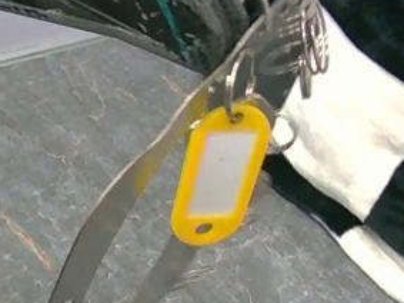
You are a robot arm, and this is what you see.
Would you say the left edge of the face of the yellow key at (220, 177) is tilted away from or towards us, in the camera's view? Towards.
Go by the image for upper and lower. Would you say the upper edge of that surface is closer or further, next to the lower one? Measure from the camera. Closer.
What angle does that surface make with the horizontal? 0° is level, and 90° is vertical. 75°.
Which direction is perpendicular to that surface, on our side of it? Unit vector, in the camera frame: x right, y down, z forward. (0.30, 0.50, -0.82)
